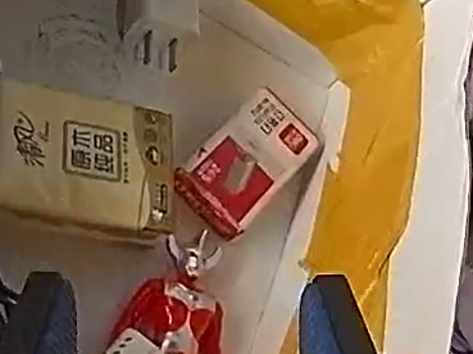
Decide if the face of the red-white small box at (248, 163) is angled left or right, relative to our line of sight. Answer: Right
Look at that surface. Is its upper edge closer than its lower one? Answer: No
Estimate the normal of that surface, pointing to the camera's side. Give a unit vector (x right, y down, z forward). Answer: x=0.46, y=-0.44, z=-0.77
